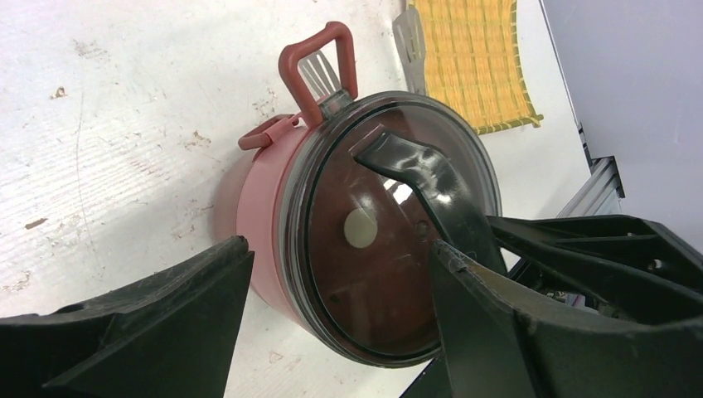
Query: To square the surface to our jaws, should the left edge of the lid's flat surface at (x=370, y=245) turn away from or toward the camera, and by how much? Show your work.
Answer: Normal (right, down, forward): [0.44, 0.02, -0.90]
Line between the fingertips: [1.00, 0.01, -0.01]
Result: Turn it away from the camera by 26°.
